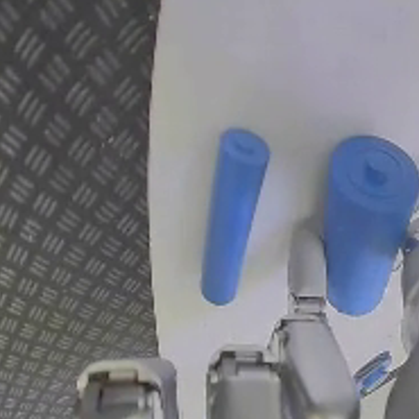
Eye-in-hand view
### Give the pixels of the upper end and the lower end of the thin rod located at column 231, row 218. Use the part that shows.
column 248, row 131 and column 218, row 305

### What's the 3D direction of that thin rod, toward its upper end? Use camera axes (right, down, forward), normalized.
(0.12, -0.80, -0.59)

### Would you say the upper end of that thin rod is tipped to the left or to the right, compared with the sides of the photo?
Right.

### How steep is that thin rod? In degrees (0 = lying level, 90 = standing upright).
2 deg.

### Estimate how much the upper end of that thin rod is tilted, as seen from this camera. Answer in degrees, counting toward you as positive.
39

